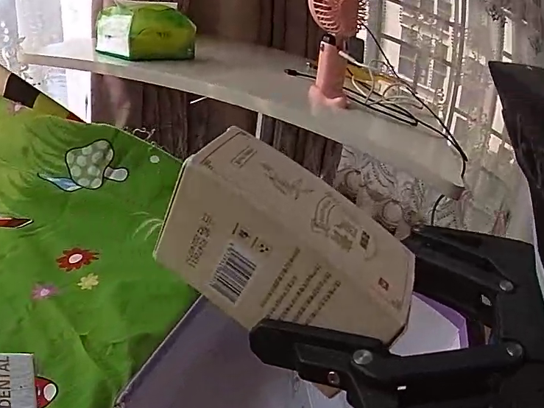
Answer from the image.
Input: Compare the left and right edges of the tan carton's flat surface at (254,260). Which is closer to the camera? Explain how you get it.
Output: Normal (right, down, forward): [-0.28, 0.38, -0.88]
Result: Right
